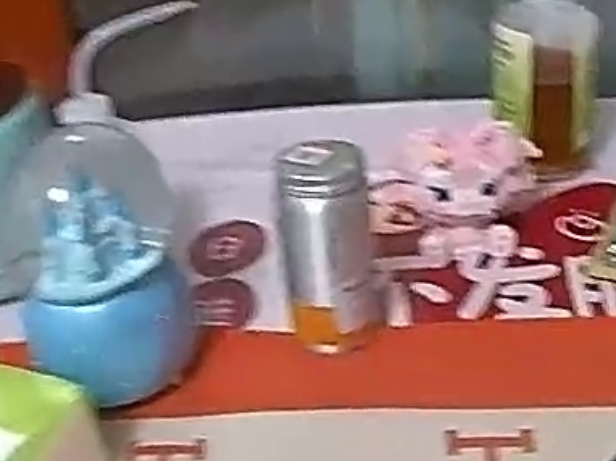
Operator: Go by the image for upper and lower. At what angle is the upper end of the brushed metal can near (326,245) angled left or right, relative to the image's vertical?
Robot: left by 8 degrees
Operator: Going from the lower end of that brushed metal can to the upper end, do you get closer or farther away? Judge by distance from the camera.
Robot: closer
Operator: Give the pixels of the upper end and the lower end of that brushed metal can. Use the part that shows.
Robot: (312,140) and (341,351)
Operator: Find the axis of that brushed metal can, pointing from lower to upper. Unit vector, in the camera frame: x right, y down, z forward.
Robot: (-0.14, -0.90, -0.41)
